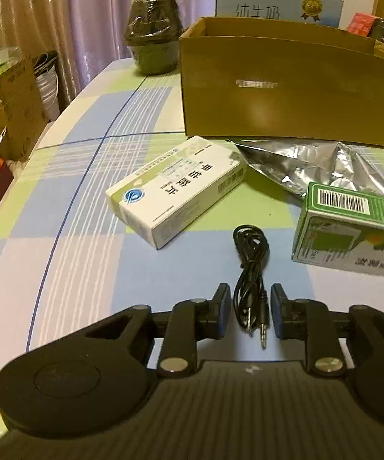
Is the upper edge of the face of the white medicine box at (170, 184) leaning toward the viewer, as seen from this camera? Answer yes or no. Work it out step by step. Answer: Normal (right, down, forward): x=-0.10, y=-0.65, z=-0.76
Result: No.
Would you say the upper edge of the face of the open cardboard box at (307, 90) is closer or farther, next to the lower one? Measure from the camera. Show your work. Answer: Normal (right, down, forward): x=-0.07, y=0.79, z=-0.61
Result: Closer.
